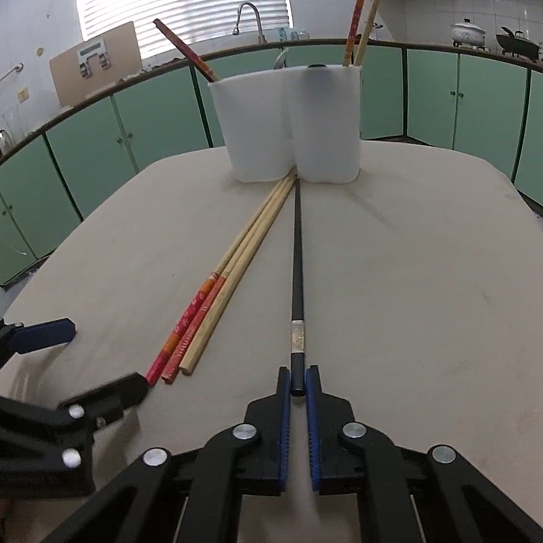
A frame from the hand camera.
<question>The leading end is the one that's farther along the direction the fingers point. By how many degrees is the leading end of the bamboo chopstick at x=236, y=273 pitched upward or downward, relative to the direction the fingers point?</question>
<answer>Up by 33°</answer>
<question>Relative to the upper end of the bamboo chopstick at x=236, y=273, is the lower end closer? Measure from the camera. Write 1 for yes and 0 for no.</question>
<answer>1</answer>
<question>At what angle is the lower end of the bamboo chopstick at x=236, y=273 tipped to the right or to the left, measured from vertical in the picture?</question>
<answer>Left by 29°</answer>
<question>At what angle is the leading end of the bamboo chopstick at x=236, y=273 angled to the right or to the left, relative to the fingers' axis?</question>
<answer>Right by 17°</answer>
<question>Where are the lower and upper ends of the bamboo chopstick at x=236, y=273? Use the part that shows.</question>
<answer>x=184, y=373 and x=295, y=175</answer>
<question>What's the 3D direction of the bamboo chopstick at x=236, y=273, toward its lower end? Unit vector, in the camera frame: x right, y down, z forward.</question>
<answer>(-0.30, 0.66, -0.69)</answer>
